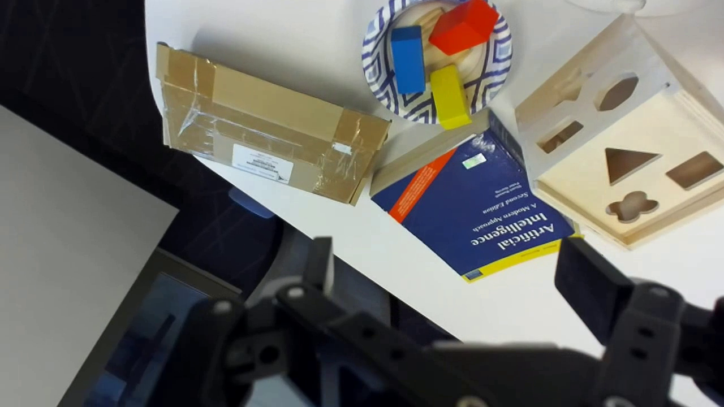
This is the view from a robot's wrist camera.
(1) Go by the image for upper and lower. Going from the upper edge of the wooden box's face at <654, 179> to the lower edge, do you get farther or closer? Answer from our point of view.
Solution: Farther.
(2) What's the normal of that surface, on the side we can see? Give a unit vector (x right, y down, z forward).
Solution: x=-0.18, y=0.72, z=-0.67
